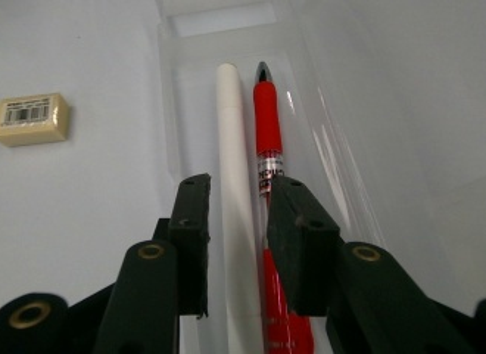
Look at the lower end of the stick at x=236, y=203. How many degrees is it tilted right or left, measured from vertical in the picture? 4 degrees right.
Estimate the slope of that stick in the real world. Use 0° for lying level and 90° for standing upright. 1 degree.
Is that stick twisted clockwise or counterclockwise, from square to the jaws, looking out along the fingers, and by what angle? 3 degrees counterclockwise.
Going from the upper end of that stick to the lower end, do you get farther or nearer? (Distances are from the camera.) Nearer.
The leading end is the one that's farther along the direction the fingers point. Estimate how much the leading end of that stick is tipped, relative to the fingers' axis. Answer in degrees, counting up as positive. 50
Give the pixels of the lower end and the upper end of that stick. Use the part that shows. x=246, y=353 and x=226, y=63
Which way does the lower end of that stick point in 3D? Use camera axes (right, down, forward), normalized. (0.07, 0.93, -0.37)
